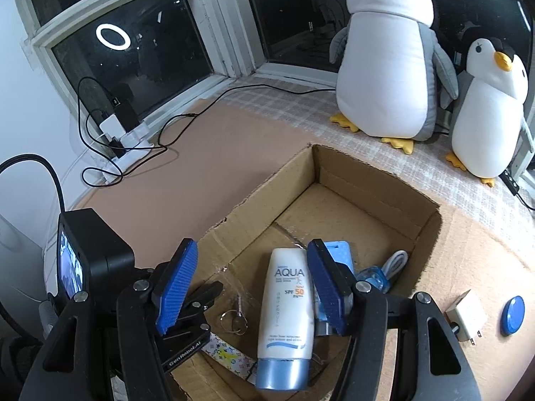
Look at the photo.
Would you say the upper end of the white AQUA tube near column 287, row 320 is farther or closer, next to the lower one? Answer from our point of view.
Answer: Farther
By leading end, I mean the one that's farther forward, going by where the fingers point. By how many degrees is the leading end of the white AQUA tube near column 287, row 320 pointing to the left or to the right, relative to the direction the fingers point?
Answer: 5° to the right
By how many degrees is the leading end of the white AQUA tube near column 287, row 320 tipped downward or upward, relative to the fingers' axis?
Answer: 28° upward
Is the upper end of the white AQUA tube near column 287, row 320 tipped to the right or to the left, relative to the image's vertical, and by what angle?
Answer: 1° to the right
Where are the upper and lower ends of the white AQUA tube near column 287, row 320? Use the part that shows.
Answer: column 288, row 248 and column 284, row 390
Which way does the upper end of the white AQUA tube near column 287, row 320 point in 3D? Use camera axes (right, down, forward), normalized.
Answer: (0.03, -0.72, 0.69)
